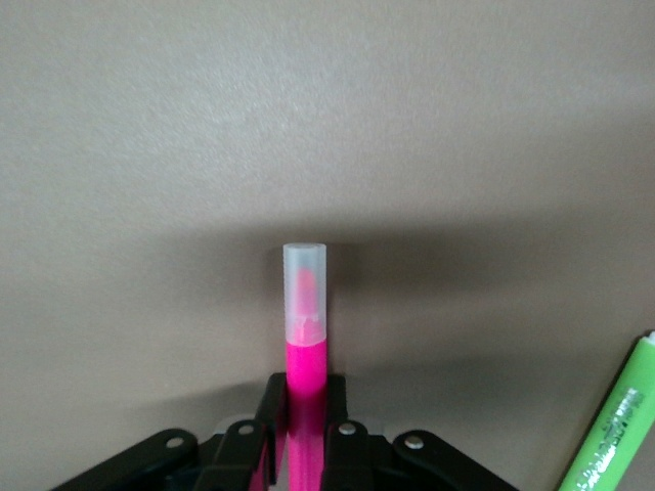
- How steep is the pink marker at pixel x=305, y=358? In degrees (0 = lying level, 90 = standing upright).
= 0 degrees.
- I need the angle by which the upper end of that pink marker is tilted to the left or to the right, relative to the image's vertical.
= 1 degree left.
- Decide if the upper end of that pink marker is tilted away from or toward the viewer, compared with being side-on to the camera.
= Toward.
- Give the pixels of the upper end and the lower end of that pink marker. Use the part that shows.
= x=304, y=243 and x=308, y=490
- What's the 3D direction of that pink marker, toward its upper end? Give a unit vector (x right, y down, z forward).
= (0.00, -0.99, -0.16)
